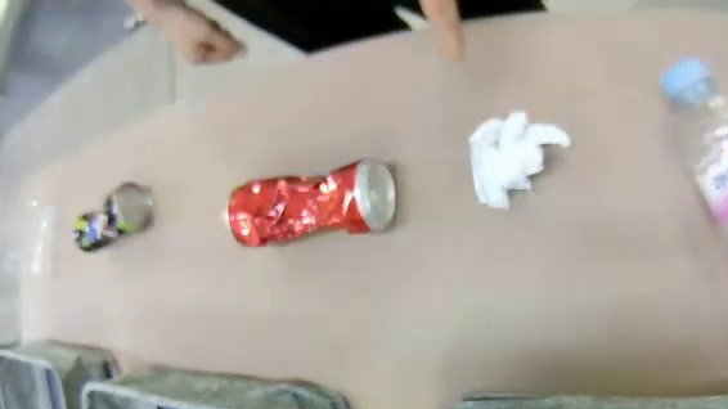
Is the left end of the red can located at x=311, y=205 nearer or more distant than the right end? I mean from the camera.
more distant
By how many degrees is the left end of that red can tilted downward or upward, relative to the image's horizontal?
8 degrees downward
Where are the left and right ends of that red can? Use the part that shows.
x=228, y=218 and x=395, y=195
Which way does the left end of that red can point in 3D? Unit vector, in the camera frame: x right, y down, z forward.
[-0.87, 0.10, 0.47]
